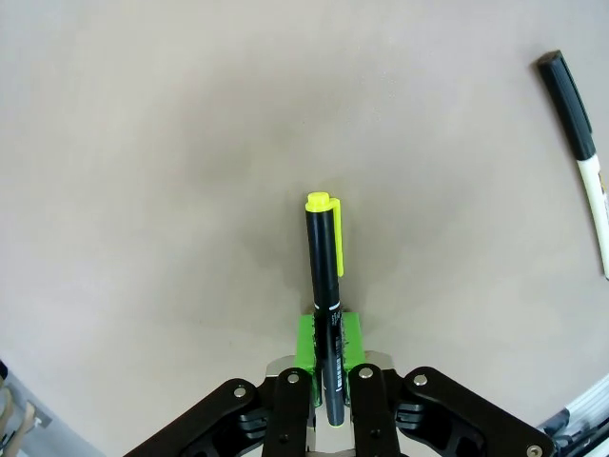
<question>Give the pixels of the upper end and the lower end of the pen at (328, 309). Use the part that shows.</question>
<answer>(321, 192) and (333, 426)</answer>
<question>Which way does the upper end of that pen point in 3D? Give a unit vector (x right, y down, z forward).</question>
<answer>x=-0.07, y=-0.98, z=-0.19</answer>
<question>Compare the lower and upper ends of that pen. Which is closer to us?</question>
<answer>Upper.</answer>
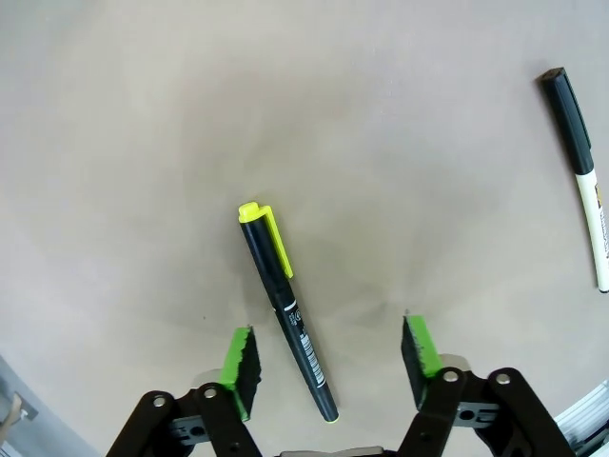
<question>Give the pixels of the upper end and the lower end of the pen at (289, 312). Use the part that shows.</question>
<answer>(251, 202) and (330, 422)</answer>
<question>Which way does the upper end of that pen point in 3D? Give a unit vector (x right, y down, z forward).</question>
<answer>x=-0.27, y=-0.91, z=-0.32</answer>
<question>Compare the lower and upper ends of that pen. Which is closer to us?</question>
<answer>Upper.</answer>
